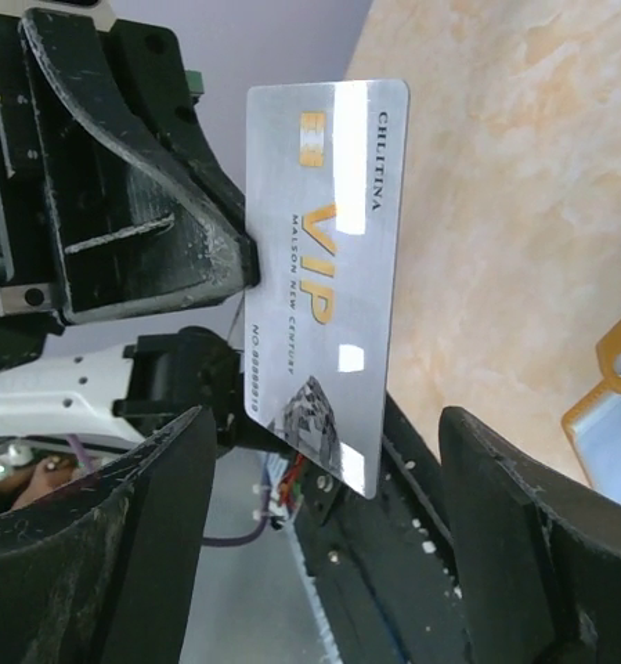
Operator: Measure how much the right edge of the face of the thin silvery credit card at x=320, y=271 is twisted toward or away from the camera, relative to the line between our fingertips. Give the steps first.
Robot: Normal (right, down, forward): x=-0.79, y=0.12, z=-0.59
Line between the fingertips: x=1.00, y=0.01, z=-0.04
Result: 50° toward
